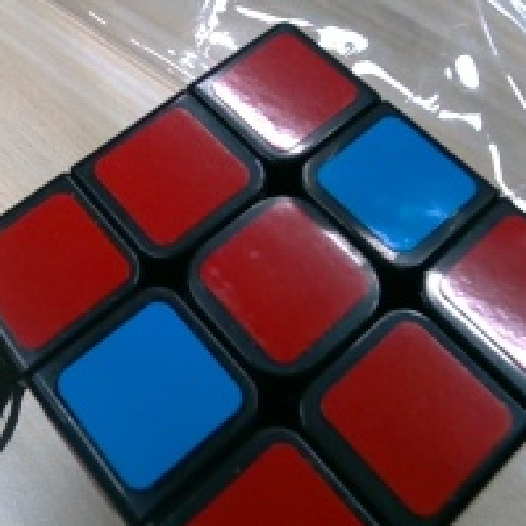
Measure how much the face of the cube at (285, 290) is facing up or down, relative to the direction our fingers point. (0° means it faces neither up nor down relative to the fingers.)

Up by 43°.

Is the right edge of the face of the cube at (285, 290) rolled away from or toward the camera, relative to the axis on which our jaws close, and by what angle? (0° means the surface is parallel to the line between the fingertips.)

Toward the camera by 1°.

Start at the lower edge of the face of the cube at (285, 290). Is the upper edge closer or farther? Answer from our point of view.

Farther.

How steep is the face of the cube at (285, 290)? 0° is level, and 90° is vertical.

1°.

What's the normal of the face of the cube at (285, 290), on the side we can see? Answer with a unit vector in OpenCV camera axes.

(0.08, -0.36, -0.93)

